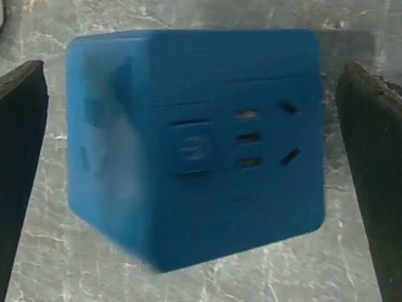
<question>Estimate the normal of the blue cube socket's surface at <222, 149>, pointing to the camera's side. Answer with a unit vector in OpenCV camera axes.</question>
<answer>x=0.50, y=0.13, z=-0.86</answer>
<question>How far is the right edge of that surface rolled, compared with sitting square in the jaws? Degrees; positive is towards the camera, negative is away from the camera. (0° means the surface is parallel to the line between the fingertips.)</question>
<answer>-29</answer>
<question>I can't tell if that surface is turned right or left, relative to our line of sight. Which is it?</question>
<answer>right</answer>
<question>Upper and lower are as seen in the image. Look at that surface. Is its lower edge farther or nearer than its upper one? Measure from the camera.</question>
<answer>farther</answer>
